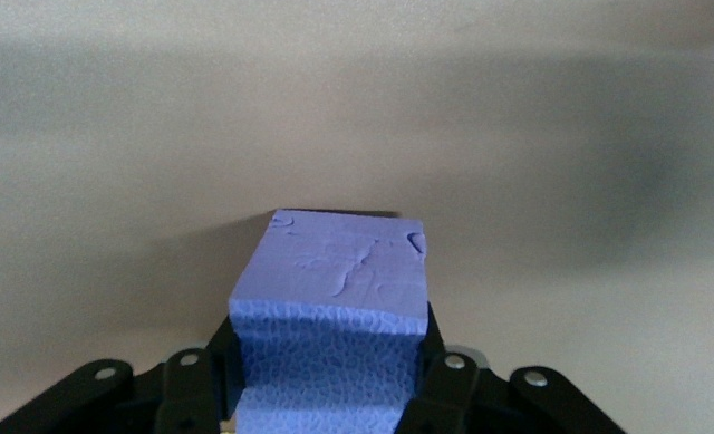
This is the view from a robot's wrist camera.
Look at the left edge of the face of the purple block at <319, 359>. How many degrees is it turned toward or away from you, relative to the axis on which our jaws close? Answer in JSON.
{"direction": "away", "degrees": 2}
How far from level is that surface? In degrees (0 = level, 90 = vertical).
11 degrees.
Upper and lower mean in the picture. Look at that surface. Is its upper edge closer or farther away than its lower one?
Closer.
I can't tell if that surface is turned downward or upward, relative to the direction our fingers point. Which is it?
Down.
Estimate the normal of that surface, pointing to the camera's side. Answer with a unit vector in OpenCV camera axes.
(-0.03, 0.39, -0.92)
